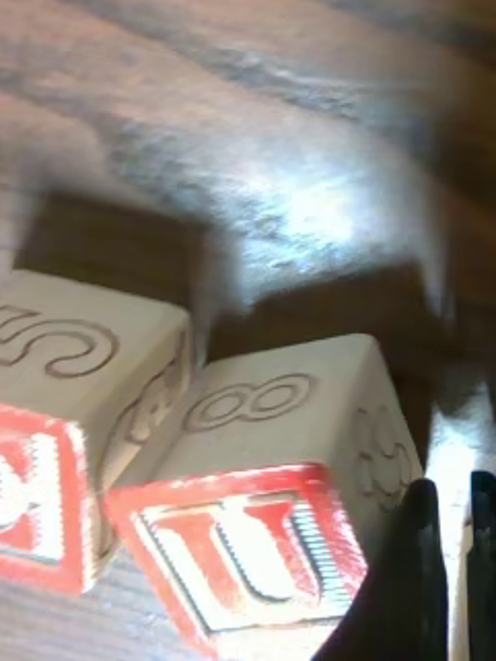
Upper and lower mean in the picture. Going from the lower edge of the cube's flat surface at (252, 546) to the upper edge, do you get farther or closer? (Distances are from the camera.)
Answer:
Closer
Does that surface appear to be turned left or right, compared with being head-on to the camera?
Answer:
Left
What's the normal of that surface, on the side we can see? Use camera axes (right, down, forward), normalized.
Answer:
x=-0.31, y=0.43, z=-0.85
